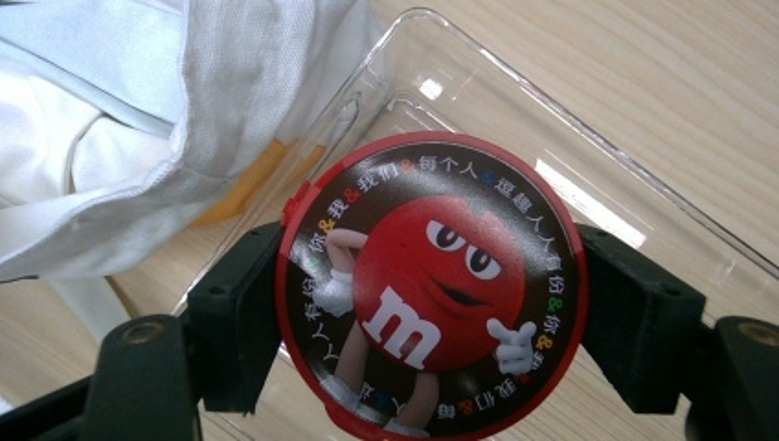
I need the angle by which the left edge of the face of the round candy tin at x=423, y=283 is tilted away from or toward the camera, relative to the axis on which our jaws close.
away from the camera by 4 degrees

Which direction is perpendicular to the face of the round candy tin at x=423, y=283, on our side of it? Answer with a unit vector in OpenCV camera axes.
(-0.05, -0.02, -1.00)

